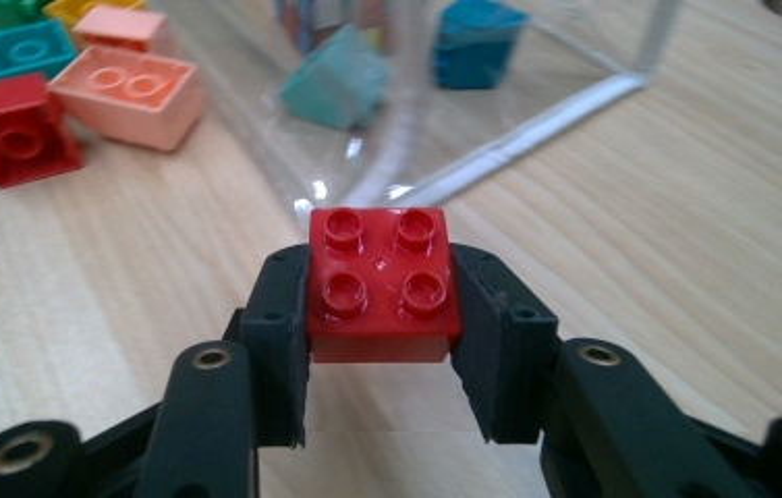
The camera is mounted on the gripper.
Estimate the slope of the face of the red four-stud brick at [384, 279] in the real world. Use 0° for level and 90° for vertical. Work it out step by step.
Normal (right, down, forward): [0.08, -0.53, -0.84]
Up: [0.13, -0.57, -0.81]
Result: 4°
